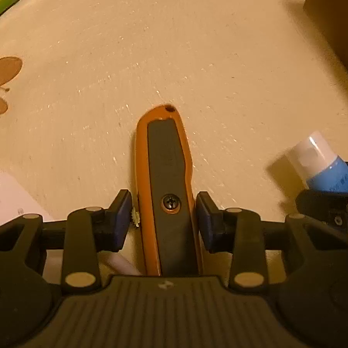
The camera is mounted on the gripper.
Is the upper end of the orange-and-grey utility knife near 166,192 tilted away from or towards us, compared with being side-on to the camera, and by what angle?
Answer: 21° away
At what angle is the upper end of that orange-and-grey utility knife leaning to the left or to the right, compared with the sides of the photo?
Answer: 6° left
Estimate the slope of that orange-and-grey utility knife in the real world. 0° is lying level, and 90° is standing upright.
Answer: 3°
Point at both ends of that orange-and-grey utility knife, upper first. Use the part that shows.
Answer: 156,105 and 175,277
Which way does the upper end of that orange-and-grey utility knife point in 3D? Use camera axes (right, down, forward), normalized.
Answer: x=-0.12, y=-0.92, z=0.39
